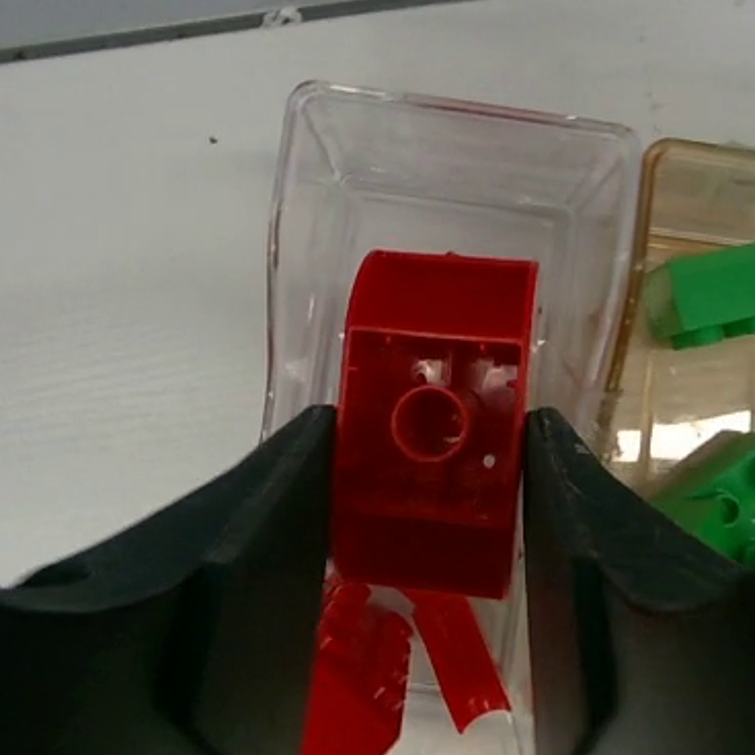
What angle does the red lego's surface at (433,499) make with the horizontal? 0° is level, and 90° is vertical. 8 deg
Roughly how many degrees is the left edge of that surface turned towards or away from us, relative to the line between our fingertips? 5 deg away
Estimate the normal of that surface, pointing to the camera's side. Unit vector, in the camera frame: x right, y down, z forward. [-0.18, 0.06, -0.98]
